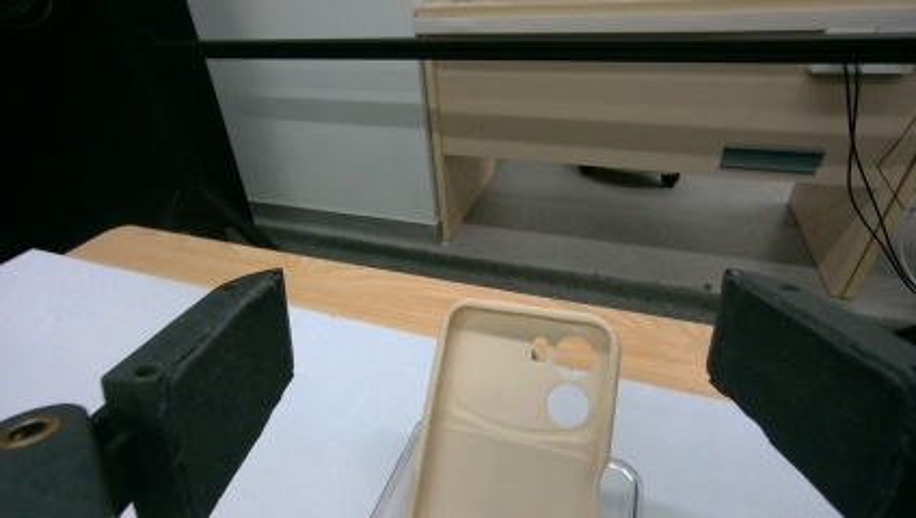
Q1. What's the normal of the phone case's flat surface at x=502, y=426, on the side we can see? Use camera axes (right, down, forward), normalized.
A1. [-0.21, -0.32, -0.93]

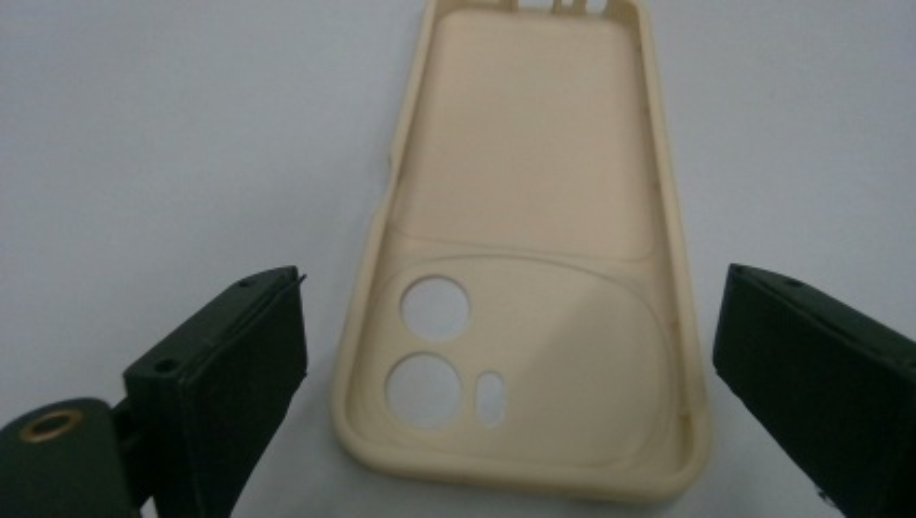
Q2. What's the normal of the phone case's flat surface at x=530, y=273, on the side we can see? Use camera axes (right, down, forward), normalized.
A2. [0.02, -0.48, -0.88]

